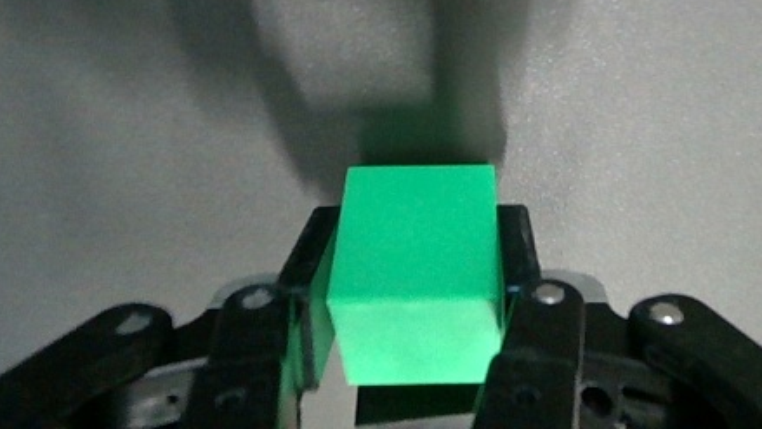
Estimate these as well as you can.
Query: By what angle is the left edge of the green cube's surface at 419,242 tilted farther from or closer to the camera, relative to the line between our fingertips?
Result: 2° farther from the camera
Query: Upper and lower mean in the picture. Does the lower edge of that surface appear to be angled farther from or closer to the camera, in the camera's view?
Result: Closer to the camera
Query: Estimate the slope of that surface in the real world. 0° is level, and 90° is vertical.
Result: 88°
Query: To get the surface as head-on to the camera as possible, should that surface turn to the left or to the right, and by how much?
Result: Turn it 7° to the right
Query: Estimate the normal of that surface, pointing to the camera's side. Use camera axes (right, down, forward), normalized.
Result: x=-0.13, y=-0.64, z=-0.76
